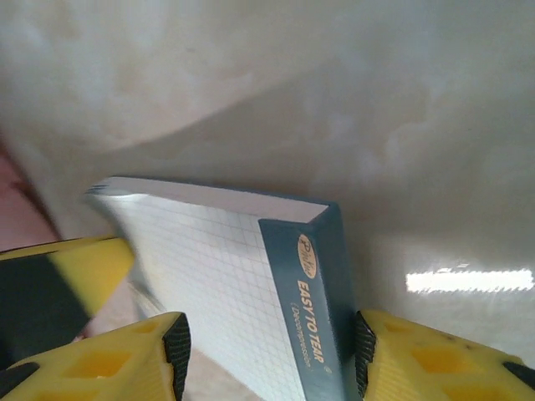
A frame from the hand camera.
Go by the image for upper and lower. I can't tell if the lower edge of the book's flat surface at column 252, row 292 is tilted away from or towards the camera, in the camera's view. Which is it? away
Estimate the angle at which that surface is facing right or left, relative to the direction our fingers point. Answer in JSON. {"direction": "left", "degrees": 43}
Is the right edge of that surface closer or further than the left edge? closer
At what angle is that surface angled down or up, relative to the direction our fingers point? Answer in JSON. {"direction": "down", "degrees": 5}
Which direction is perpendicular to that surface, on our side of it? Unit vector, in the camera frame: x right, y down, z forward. (-0.68, 0.36, -0.63)
